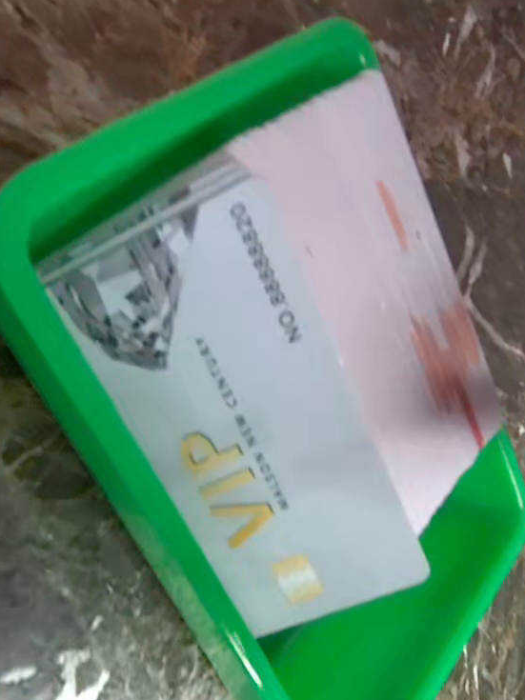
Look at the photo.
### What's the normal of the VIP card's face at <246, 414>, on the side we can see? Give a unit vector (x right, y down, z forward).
(-0.05, 0.34, -0.94)

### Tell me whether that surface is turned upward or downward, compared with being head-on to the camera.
Down.

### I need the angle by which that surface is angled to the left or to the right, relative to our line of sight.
5° left.

